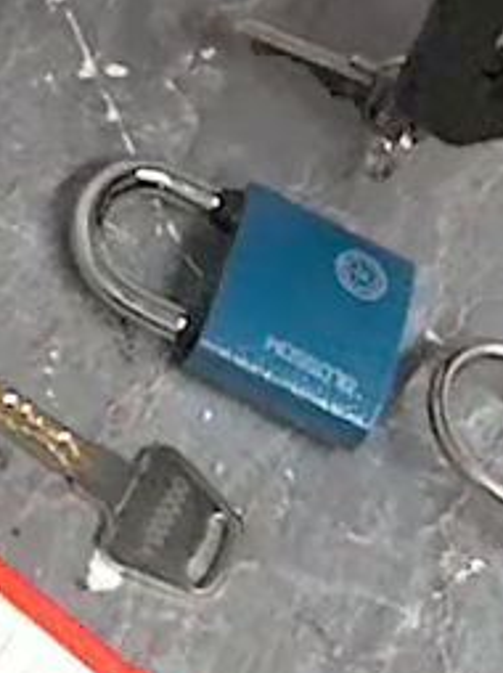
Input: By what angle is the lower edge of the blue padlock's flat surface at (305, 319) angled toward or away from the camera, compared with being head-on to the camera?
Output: 27° toward the camera
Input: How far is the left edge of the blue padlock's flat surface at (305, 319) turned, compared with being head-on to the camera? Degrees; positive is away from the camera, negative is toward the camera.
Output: -23
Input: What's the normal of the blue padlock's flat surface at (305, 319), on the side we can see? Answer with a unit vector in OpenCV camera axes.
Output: [0.33, -0.41, -0.85]
